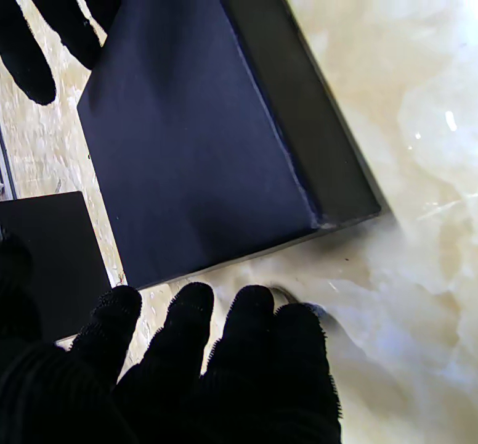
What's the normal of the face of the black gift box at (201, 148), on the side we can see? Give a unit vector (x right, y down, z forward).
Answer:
x=-0.68, y=0.16, z=-0.72
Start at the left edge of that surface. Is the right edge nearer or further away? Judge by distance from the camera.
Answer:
Nearer
